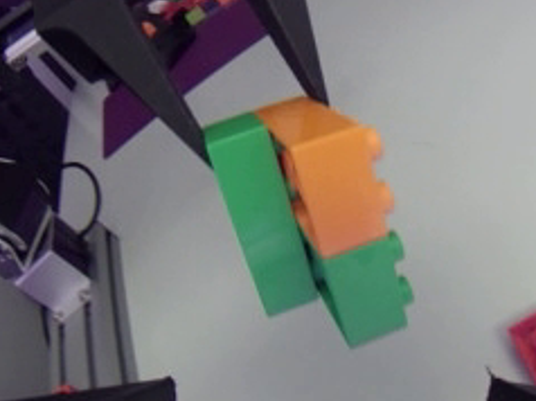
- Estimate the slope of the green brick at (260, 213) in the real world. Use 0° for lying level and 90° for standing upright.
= 61°
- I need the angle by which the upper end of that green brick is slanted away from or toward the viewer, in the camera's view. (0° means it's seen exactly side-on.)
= toward the viewer by 18°
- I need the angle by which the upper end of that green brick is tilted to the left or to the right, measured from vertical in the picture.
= to the left by 19°
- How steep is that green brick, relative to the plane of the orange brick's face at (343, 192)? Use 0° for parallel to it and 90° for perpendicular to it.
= 6°
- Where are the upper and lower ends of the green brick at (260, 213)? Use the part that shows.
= (229, 119) and (294, 307)
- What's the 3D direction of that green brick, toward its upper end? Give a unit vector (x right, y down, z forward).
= x=-0.31, y=-0.91, z=-0.27
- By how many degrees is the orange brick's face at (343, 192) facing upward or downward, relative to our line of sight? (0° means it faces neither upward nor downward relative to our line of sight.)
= downward by 19°
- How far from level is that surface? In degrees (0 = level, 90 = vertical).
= 75°
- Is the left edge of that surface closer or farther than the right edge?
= closer
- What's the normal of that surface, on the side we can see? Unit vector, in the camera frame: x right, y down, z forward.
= x=0.19, y=0.32, z=-0.93
